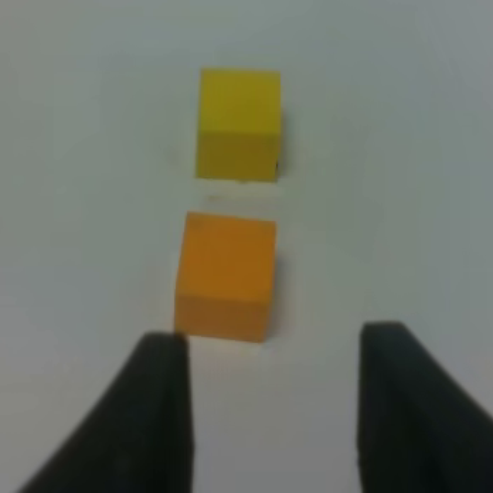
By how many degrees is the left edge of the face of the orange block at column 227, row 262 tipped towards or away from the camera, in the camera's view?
towards the camera by 4 degrees

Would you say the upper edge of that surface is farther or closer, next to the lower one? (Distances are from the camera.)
farther

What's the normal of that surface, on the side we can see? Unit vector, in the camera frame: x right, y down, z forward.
(0.08, -0.51, -0.86)

